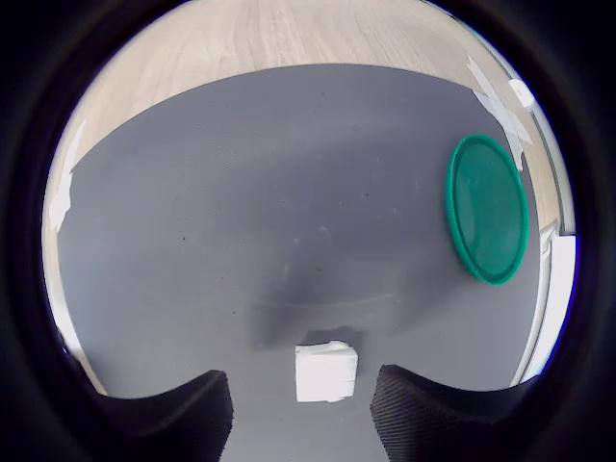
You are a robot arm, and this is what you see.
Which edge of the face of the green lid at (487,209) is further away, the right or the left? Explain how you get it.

Normal (right, down, forward): [0.08, -0.04, -1.00]
Result: right

